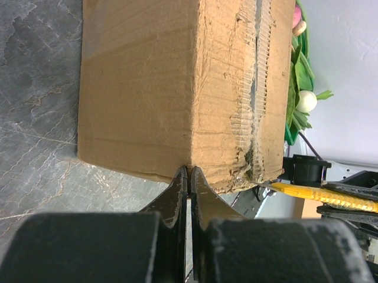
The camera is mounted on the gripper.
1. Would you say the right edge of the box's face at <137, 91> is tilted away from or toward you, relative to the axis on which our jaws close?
Toward
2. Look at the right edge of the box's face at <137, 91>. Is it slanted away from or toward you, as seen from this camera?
Toward
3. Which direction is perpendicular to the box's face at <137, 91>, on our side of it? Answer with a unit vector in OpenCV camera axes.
[-0.68, 0.00, -0.73]
